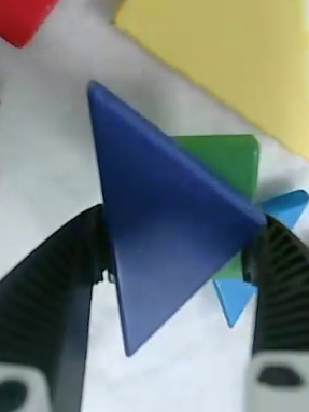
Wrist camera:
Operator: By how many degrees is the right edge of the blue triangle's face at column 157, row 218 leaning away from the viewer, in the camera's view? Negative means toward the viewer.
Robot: -2
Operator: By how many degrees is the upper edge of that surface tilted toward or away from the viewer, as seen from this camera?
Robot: toward the viewer by 30°
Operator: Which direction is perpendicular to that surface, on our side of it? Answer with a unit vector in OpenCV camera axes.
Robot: [-0.04, 0.48, -0.88]
